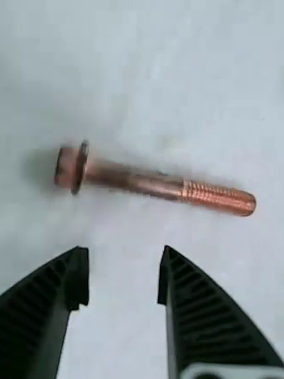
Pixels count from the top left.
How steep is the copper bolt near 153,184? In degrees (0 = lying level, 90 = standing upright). 0 deg.
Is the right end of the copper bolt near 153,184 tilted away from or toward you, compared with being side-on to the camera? Away from me.
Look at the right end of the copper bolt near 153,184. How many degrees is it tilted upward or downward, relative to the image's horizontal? 12 deg downward.
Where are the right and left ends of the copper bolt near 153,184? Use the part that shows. 255,205 and 57,163
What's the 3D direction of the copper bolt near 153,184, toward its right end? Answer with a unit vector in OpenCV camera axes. (0.97, 0.21, 0.15)
